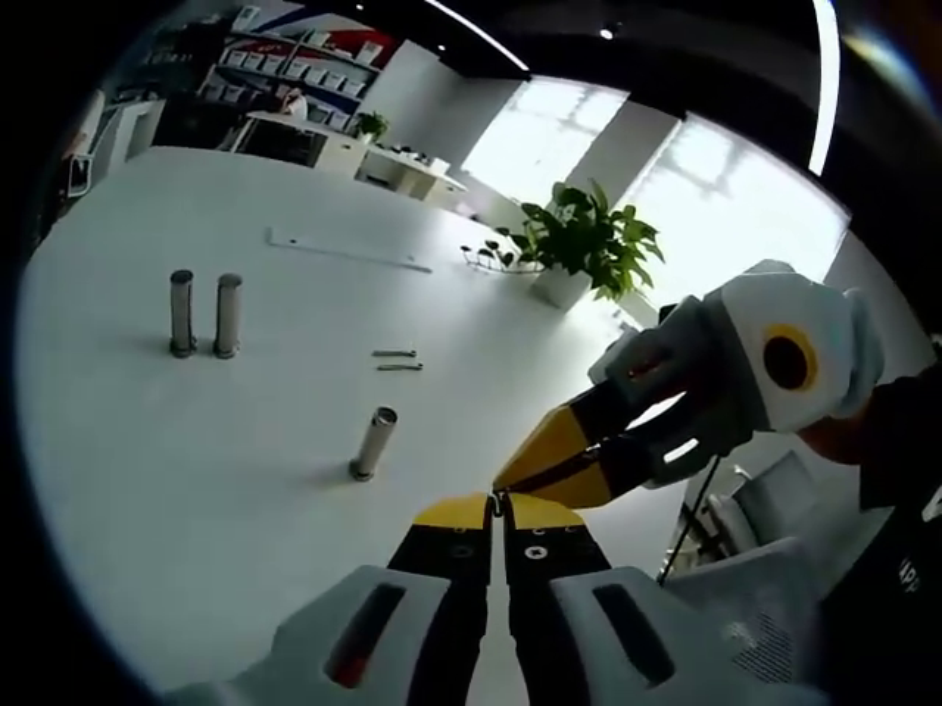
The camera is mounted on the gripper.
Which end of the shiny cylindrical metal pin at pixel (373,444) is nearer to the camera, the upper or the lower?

upper

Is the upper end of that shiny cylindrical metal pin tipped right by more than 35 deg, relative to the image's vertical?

nope

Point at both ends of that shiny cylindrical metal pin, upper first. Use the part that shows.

(390,408) and (358,480)

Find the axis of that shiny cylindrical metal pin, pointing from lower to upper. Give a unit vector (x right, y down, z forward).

x=0.47, y=-0.75, z=-0.47

